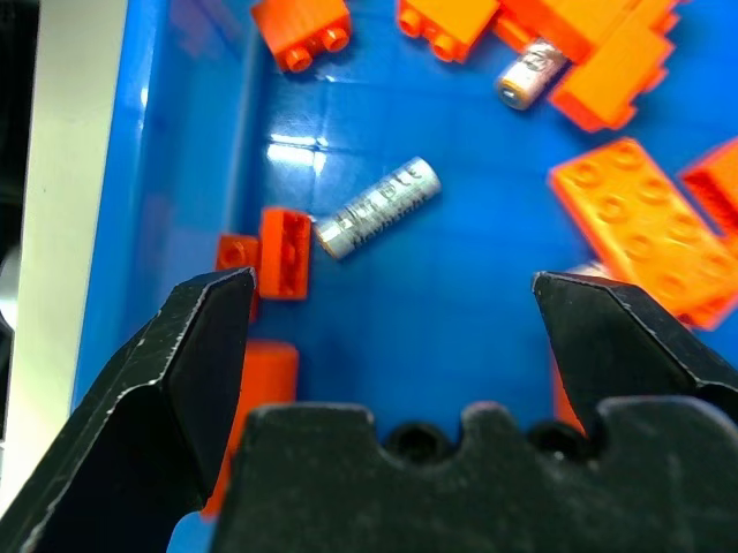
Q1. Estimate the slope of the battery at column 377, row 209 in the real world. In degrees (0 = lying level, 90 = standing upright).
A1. 1 deg.

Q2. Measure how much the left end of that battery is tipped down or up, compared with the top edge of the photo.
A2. 35 deg down.

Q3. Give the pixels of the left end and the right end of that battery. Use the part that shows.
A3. column 323, row 247 and column 433, row 170

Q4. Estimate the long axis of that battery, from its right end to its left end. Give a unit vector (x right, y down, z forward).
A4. (-0.82, 0.57, 0.03)

